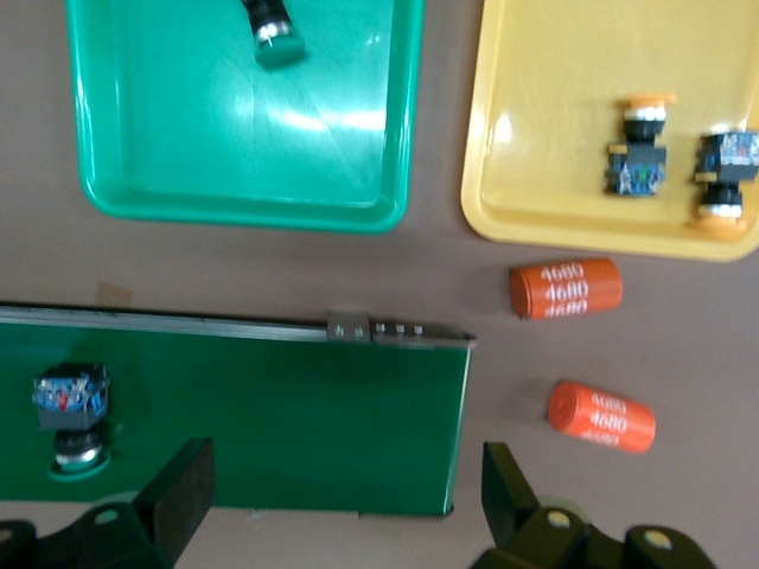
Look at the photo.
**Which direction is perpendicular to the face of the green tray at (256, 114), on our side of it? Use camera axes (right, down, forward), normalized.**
x=0.04, y=0.22, z=-0.97

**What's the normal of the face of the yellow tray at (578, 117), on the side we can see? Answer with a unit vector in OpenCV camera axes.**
x=0.05, y=0.25, z=-0.97

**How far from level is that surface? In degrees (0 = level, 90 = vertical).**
1 degree.

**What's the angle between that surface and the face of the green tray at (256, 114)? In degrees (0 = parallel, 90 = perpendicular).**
2 degrees.

